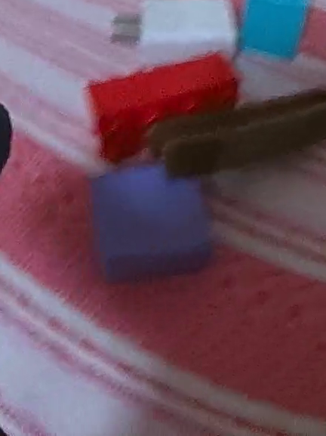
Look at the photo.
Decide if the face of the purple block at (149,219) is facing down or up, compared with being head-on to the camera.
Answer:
Up.
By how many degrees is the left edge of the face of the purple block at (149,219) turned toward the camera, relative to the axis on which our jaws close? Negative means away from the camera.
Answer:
2
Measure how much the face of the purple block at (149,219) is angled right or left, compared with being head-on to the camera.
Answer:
Left by 3 degrees.
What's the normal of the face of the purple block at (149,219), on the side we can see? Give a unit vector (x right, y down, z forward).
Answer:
[-0.02, -0.43, -0.90]
